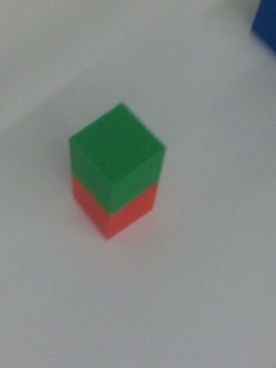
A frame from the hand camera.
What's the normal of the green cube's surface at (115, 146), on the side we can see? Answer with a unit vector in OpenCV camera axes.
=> x=0.08, y=-0.35, z=-0.93
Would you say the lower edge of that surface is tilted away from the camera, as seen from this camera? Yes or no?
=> No
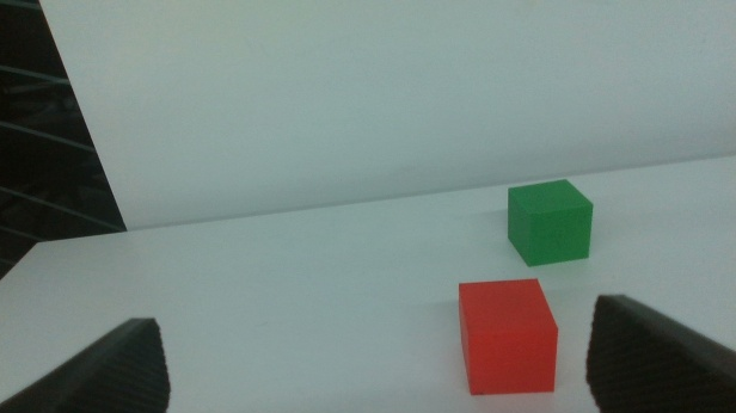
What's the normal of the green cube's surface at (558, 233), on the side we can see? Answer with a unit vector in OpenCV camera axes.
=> x=0.04, y=0.49, z=-0.87
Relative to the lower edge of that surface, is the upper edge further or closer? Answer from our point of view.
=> Closer
